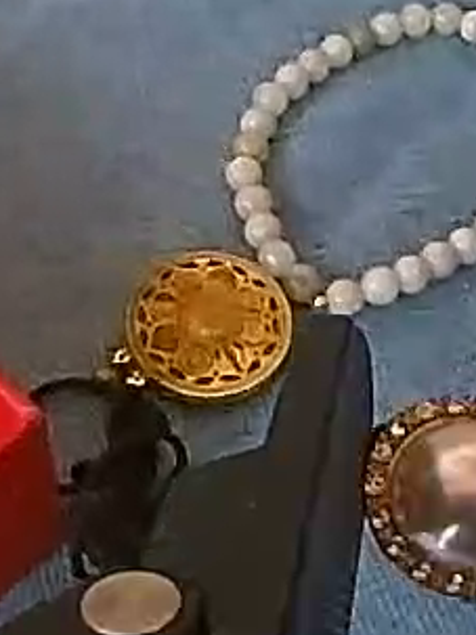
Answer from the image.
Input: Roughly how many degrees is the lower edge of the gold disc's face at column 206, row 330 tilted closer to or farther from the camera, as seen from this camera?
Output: 27° closer
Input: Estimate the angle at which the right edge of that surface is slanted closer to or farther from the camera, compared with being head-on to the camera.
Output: 6° closer
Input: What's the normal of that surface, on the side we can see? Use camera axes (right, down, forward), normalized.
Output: x=-0.08, y=-0.47, z=-0.88
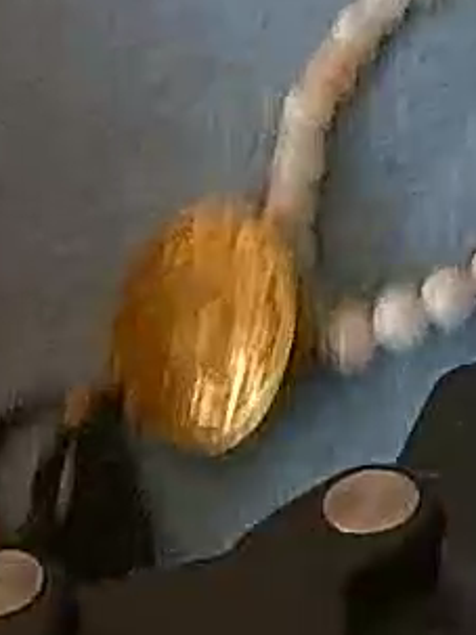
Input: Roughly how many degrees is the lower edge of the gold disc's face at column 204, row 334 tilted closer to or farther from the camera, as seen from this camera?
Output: 16° closer
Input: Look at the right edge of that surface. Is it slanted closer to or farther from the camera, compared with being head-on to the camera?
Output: closer
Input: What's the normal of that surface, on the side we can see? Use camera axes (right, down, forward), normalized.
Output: x=-0.52, y=-0.25, z=-0.82
